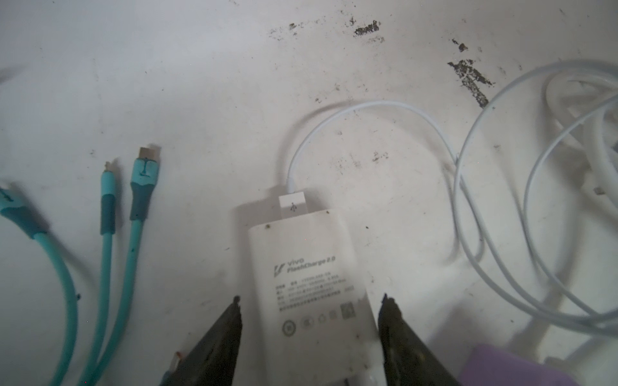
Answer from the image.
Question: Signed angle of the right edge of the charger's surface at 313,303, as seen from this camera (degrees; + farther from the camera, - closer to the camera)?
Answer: 5

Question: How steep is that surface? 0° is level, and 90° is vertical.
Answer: 2 degrees

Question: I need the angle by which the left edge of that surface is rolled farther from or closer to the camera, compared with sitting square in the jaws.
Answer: 3 degrees closer to the camera

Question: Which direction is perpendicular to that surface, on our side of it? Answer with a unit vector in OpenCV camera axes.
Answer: [0.06, -0.33, -0.94]

